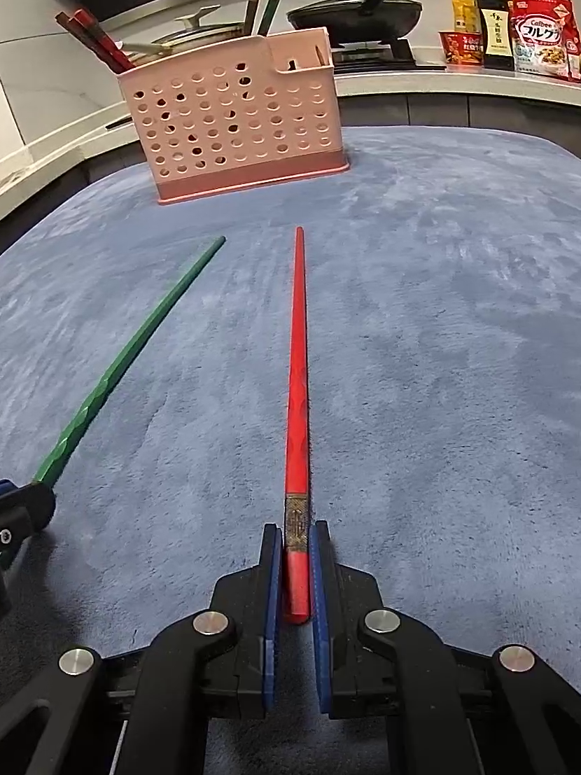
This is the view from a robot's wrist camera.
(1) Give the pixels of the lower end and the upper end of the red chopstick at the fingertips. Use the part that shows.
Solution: 295,623 and 300,227
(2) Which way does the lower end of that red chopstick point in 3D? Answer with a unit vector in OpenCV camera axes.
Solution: x=-0.02, y=0.69, z=-0.72
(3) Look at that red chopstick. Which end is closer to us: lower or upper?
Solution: the lower end
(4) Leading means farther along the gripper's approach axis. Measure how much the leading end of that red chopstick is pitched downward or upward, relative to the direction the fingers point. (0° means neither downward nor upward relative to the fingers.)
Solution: upward by 35°
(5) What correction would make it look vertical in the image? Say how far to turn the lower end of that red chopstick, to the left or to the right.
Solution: turn it to the right by 1°
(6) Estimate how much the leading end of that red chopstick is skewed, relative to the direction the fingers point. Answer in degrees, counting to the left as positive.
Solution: -1
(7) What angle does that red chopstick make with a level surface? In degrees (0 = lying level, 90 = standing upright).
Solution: 1°
